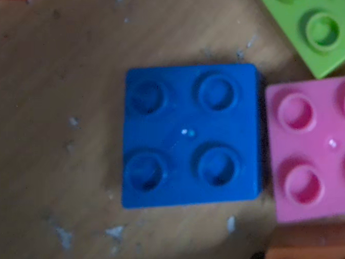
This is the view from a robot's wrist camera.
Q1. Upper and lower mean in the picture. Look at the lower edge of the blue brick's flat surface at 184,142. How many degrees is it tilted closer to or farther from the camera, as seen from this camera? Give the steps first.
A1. Normal (right, down, forward): x=-0.35, y=0.03, z=-0.94
Result: farther from the camera by 4 degrees

